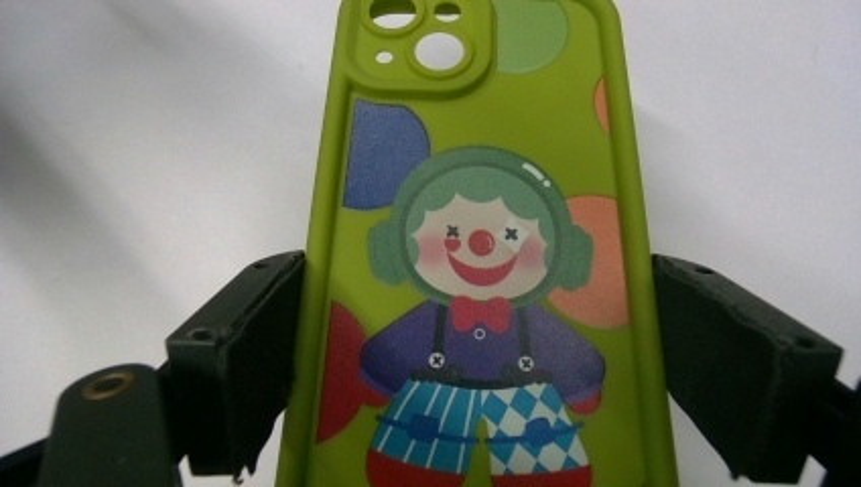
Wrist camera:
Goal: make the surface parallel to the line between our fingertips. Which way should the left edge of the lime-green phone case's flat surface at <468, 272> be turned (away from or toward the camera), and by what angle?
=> 0°
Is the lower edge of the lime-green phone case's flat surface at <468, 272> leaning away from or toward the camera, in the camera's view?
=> Toward the camera
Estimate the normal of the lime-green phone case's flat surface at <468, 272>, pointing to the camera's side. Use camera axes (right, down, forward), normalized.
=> (0.00, -0.31, -0.95)
